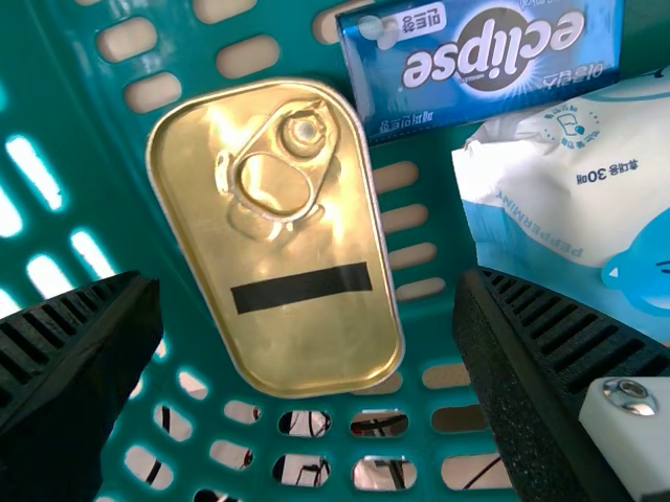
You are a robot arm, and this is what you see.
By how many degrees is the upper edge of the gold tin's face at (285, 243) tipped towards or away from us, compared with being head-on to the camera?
Towards by 27°.
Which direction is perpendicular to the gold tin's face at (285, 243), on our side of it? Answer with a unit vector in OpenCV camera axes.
x=-0.03, y=0.47, z=-0.88
